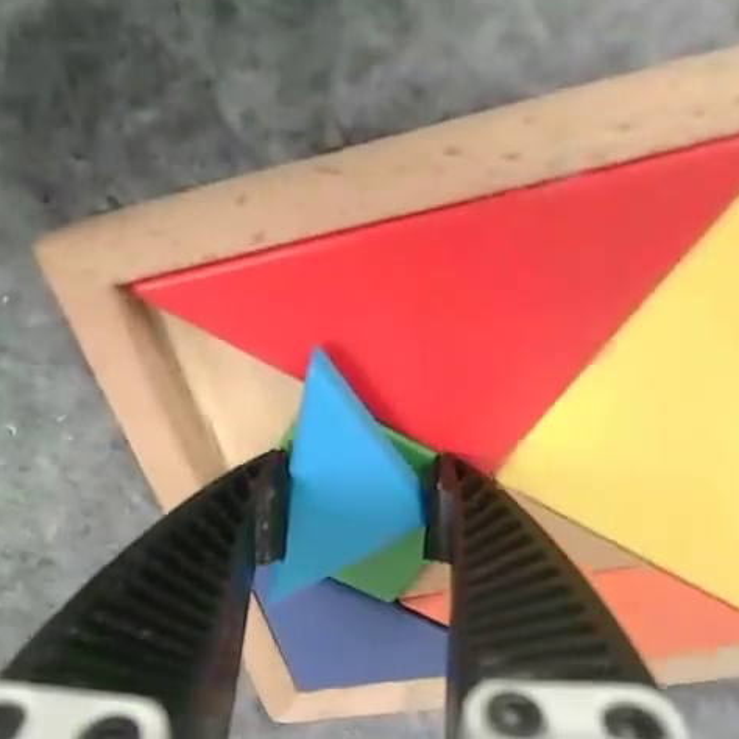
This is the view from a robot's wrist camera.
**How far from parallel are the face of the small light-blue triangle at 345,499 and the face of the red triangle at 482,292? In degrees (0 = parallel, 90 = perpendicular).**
10 degrees

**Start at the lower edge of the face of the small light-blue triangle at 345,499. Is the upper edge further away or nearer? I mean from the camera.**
nearer

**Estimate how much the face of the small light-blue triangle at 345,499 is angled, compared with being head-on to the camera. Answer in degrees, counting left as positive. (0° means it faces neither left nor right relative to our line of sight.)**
12

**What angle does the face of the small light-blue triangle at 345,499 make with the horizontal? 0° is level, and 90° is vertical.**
11 degrees

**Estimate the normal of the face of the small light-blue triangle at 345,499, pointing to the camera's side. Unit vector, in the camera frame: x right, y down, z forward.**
[-0.15, 0.36, -0.92]

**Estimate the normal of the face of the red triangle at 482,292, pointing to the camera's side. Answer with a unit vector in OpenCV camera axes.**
[-0.04, 0.49, -0.87]

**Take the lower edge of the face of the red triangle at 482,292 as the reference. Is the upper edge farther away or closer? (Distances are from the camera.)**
closer

